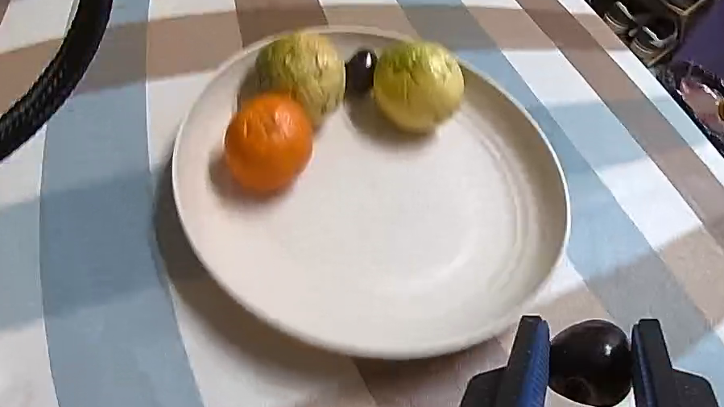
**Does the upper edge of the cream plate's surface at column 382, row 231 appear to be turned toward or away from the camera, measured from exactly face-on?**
Away

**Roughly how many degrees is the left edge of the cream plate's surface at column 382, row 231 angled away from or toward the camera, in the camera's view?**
13 deg toward

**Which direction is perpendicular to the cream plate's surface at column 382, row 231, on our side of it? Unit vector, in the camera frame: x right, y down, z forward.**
x=0.16, y=-0.60, z=-0.78

